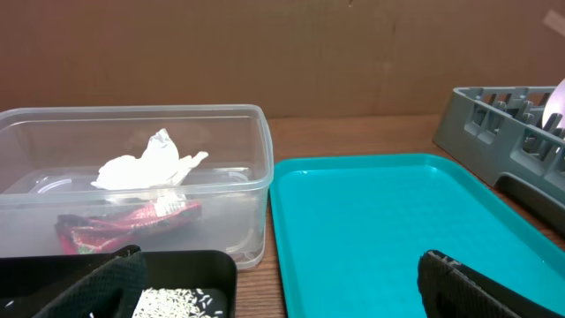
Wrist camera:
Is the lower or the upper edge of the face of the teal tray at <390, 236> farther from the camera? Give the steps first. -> Normal (right, down, forward): [0.03, -0.85, -0.52]
Result: Upper
